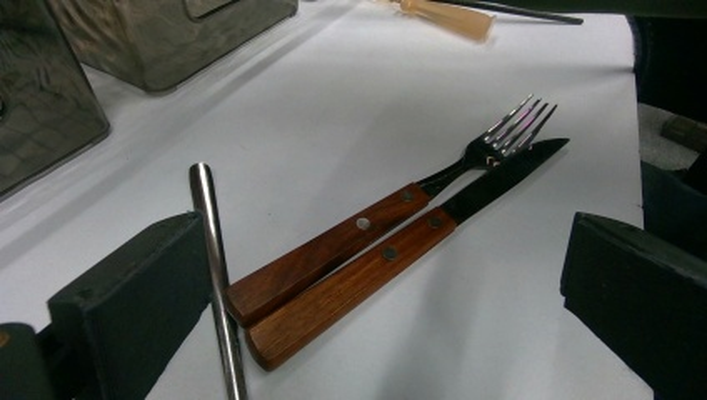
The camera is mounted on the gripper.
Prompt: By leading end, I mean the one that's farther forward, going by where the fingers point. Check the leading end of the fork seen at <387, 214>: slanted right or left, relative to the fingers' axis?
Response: Right

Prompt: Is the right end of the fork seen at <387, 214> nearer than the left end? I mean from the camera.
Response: No

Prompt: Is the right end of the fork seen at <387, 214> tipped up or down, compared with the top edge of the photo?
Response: Up

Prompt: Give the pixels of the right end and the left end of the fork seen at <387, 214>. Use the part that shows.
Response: <553, 109> and <230, 312>

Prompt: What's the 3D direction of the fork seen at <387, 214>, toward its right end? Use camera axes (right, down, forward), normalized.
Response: (0.75, -0.42, 0.52)

